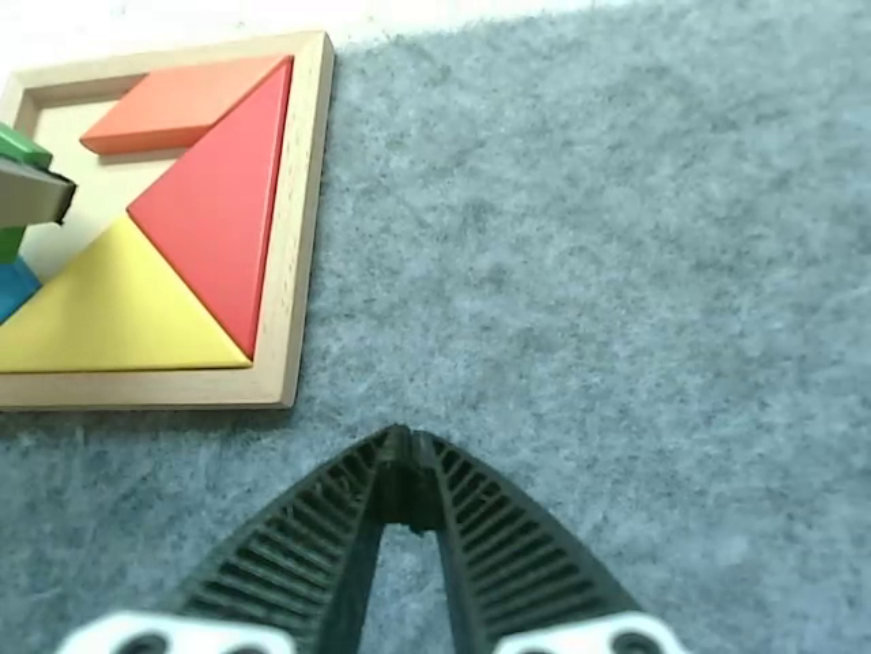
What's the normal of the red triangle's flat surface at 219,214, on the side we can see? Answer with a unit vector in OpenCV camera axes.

(-0.22, -0.30, -0.93)

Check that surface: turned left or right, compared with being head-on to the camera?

left

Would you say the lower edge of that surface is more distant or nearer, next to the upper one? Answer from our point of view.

nearer

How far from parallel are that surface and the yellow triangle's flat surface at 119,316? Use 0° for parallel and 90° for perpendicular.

0 degrees

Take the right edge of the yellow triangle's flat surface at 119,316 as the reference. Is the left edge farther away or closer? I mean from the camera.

farther away

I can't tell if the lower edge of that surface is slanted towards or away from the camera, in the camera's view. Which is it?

towards the camera

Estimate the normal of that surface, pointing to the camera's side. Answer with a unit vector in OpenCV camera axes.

(-0.22, -0.30, -0.93)

